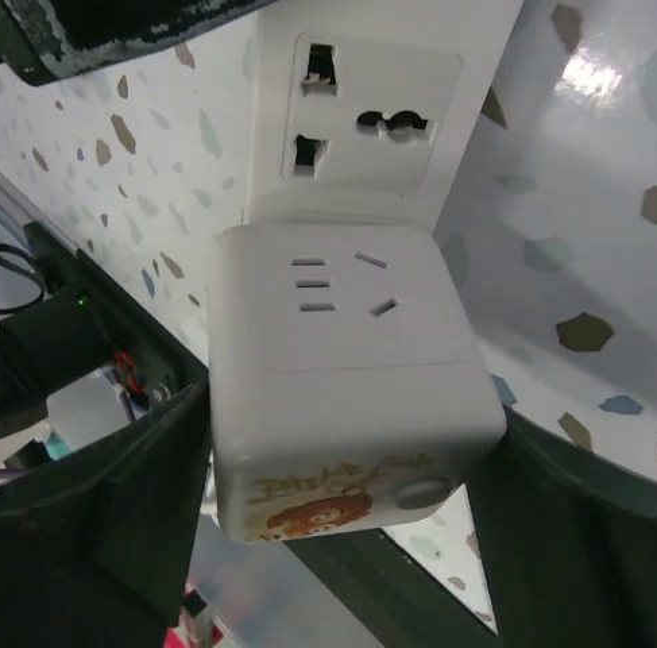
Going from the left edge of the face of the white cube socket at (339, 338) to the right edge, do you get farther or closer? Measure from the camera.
Farther.
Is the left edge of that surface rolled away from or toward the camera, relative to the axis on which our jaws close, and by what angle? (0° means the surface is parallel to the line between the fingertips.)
7° toward.
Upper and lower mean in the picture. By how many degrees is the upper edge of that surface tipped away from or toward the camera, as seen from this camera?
37° away.
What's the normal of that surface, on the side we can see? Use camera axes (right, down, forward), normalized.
(0.11, -0.61, -0.78)
